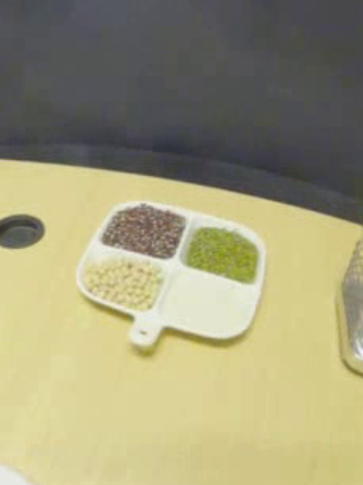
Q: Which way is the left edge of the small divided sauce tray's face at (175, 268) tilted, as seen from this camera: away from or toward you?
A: Toward
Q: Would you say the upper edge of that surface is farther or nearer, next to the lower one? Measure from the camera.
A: Farther
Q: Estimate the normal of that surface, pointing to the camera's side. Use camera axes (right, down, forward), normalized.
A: x=0.10, y=-0.75, z=-0.66
